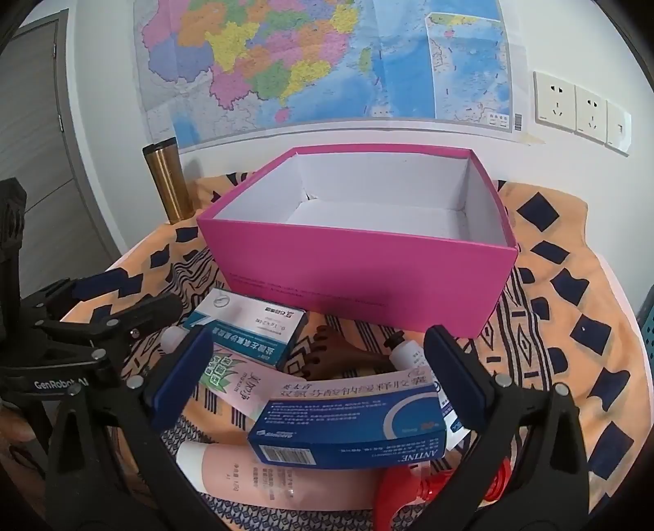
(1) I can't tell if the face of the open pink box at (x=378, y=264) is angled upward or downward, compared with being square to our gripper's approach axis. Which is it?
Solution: Down.
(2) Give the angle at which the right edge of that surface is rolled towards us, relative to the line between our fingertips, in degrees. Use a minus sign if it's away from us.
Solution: 22
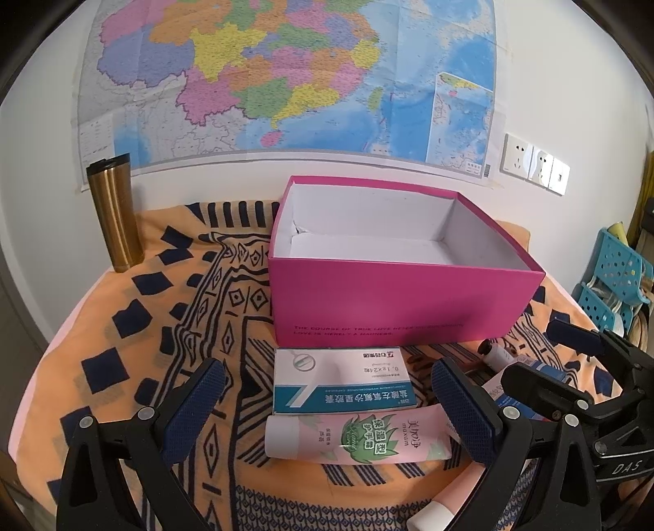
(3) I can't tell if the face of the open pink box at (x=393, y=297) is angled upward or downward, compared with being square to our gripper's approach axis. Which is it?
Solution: Down.
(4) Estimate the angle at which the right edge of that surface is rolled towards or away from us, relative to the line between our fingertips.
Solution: 2 degrees away.
